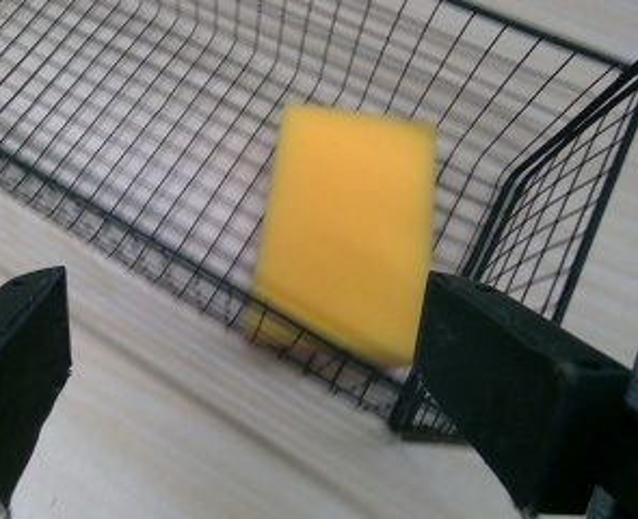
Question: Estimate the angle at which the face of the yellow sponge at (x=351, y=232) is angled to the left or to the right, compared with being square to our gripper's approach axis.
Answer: 3° left

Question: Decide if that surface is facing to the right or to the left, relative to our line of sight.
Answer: Right

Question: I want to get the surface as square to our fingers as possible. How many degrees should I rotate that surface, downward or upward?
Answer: Turn it 36° down

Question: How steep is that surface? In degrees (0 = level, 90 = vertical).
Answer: 1°

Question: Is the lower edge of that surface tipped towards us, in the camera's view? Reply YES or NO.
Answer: YES

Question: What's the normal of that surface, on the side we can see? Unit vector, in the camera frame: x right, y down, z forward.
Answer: (0.21, -0.33, -0.92)

